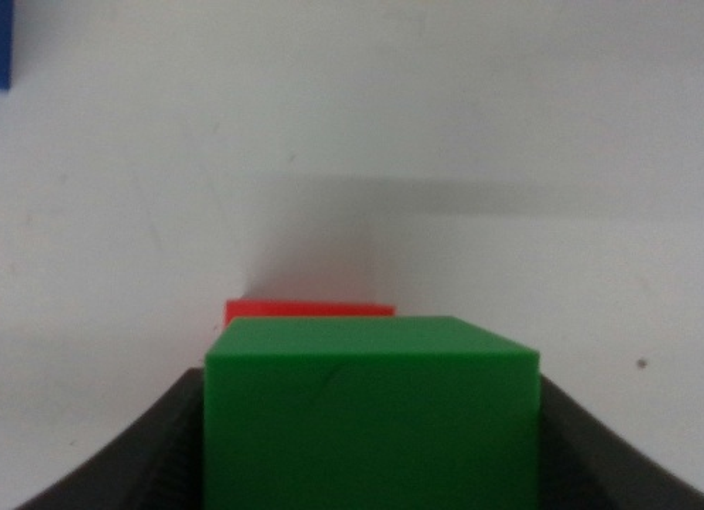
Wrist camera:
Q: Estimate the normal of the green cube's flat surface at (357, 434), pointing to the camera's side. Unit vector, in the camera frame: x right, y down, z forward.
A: [0.10, 0.02, -0.99]
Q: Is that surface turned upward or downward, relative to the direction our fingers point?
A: Up
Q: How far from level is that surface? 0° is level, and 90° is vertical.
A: 3 deg
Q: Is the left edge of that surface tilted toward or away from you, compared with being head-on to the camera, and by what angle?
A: Toward by 6 deg
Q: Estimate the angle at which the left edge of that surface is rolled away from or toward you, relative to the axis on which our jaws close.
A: Toward by 3 deg
